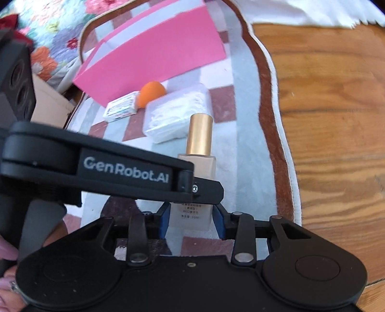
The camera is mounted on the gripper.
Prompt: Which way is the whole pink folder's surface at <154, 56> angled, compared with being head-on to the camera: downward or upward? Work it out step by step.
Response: Normal (right, down, forward): (0.06, 0.88, -0.47)
Result: down

